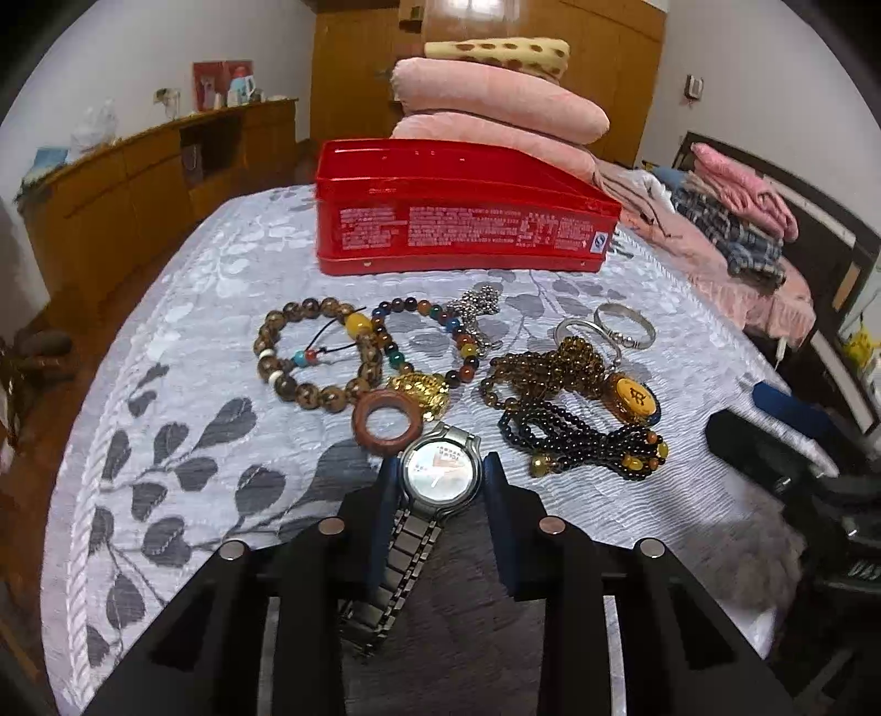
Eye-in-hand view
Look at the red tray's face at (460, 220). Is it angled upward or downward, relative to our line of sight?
downward
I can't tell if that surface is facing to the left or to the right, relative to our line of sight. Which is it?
to the right
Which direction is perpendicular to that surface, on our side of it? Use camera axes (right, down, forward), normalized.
(0.27, 0.68, -0.68)
